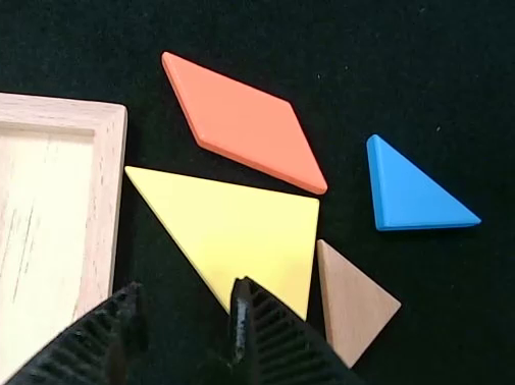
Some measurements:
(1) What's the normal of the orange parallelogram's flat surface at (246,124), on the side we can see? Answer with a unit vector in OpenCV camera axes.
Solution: [0.23, -0.26, -0.94]
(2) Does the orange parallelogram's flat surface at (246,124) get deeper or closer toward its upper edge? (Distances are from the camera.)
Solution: deeper
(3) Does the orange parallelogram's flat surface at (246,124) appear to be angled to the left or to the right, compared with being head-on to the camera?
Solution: right
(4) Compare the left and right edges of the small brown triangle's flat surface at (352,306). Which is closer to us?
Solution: left
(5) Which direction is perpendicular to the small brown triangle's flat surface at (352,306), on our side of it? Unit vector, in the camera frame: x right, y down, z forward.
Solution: [0.18, -0.24, -0.95]
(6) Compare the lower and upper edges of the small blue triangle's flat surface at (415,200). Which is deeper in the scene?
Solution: upper
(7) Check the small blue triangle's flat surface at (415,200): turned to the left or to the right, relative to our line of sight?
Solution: right
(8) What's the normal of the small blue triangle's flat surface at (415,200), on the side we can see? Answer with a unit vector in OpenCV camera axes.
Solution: [0.17, -0.25, -0.95]
